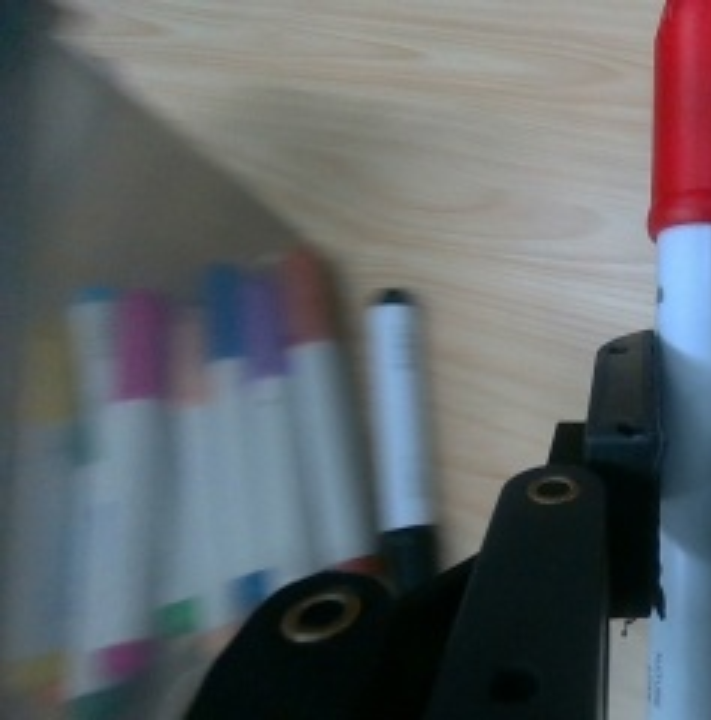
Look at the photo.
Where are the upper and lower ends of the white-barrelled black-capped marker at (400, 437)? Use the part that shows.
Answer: (389, 289) and (412, 590)
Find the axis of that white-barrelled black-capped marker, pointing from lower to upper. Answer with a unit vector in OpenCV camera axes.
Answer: x=-0.04, y=-0.90, z=0.43
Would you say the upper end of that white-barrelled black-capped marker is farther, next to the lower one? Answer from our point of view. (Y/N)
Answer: Y
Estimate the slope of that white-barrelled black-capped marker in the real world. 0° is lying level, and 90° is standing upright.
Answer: 1°.
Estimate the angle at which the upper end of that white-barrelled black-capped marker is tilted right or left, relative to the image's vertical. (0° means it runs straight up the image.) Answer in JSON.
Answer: {"direction": "left", "degrees": 4}
